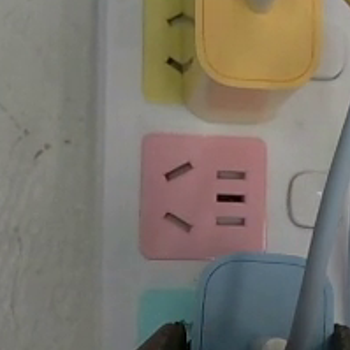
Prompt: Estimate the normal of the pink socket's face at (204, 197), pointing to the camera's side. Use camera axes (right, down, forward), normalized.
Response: (0.04, -0.12, -0.99)

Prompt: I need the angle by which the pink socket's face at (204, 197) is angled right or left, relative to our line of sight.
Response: 5 deg right

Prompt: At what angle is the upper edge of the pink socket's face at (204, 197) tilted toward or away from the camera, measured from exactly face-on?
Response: 5 deg away

